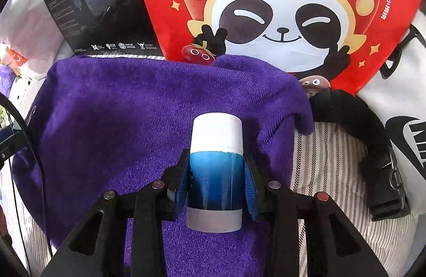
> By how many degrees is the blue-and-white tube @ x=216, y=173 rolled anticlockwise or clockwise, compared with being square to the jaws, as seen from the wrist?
3 degrees clockwise
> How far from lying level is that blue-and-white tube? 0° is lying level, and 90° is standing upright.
5 degrees
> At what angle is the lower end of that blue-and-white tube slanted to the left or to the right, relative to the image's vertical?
2 degrees left
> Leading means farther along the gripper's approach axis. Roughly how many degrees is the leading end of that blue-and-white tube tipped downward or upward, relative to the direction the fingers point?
53 degrees up
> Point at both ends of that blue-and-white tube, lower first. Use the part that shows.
x=214, y=232 and x=218, y=112
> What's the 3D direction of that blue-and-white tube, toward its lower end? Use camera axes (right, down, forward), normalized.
(-0.04, 0.98, -0.22)
